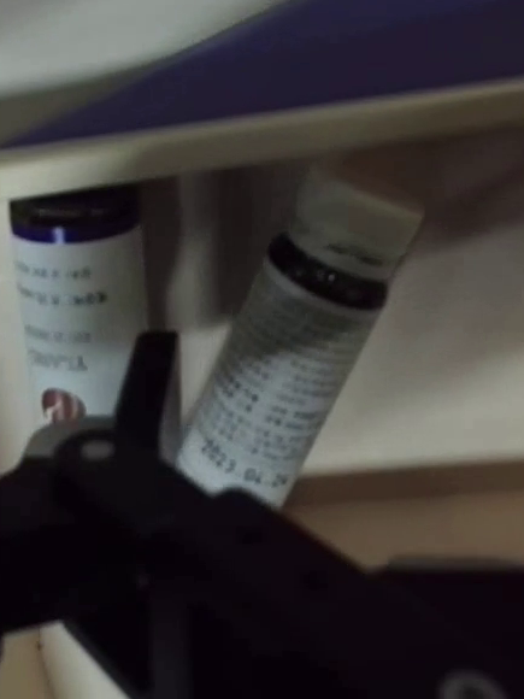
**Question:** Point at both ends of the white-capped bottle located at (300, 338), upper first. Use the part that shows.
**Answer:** (370, 179) and (228, 500)

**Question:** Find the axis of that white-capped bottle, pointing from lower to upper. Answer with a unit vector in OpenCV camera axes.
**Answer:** x=0.38, y=-0.87, z=-0.32

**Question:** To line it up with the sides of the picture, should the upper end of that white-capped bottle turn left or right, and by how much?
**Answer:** turn it 24° left

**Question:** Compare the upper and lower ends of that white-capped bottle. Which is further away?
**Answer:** lower

